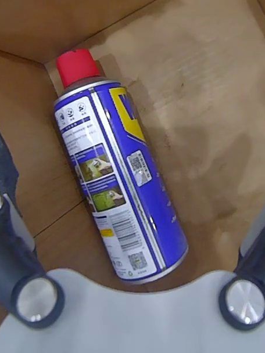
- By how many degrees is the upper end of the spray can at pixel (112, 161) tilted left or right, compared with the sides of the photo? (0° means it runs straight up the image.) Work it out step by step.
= Ends: upper (73, 50); lower (156, 280)
Result: 20 degrees left
